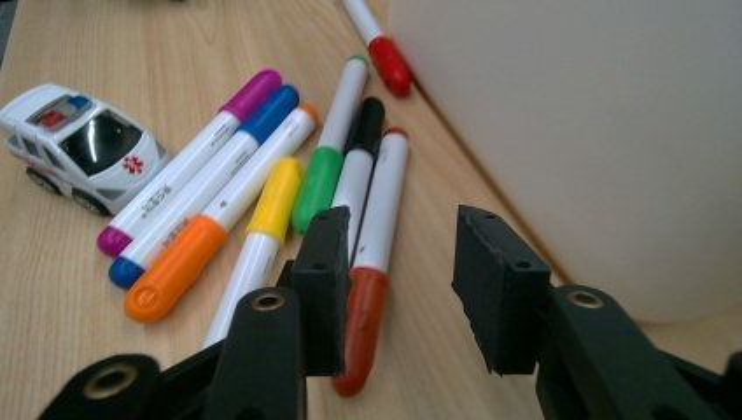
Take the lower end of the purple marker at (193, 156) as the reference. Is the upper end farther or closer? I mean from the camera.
Farther
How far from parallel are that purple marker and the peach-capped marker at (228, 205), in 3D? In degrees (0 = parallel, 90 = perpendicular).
1°
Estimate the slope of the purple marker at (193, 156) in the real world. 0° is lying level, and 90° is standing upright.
1°
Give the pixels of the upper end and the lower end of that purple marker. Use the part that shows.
(275, 70) and (103, 252)
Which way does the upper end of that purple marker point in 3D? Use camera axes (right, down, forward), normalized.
[0.39, -0.75, 0.54]
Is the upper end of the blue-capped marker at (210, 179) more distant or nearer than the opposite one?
More distant
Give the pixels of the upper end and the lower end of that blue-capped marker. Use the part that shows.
(296, 89) and (113, 282)
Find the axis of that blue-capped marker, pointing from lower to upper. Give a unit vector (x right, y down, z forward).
[0.42, -0.73, 0.54]
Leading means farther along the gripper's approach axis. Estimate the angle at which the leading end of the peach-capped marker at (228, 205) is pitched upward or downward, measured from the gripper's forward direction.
Up by 35°
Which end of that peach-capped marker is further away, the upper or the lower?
Upper
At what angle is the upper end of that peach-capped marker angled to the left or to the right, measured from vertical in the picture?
Right by 40°
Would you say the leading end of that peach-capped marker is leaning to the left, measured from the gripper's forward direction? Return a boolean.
False
